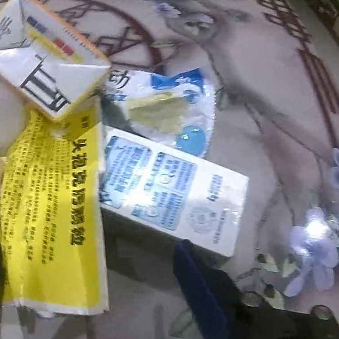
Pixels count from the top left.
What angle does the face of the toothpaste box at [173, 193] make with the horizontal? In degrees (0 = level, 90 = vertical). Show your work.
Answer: Normal (right, down, forward): (0.16, -0.52, -0.84)
Up: (0.16, -0.54, -0.83)
Result: 1 degree
